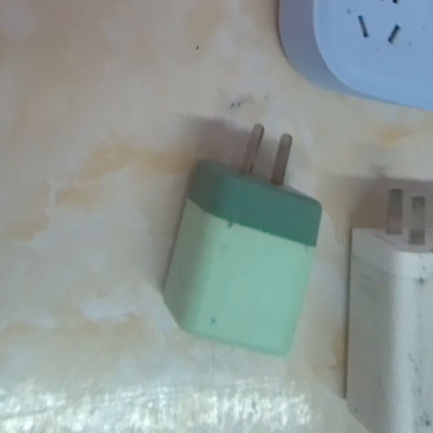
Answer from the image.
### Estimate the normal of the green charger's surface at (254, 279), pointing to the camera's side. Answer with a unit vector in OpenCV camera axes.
[0.35, 0.27, -0.90]

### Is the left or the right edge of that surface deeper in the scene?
right

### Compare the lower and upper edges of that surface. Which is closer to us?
upper

